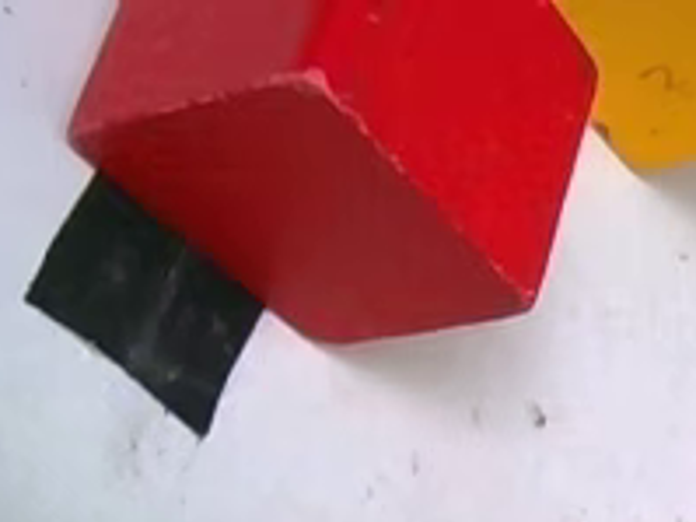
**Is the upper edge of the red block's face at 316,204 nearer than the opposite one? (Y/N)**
Y

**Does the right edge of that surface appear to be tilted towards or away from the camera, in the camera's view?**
Towards the camera

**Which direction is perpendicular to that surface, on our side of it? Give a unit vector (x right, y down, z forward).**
(-0.31, 0.80, -0.52)

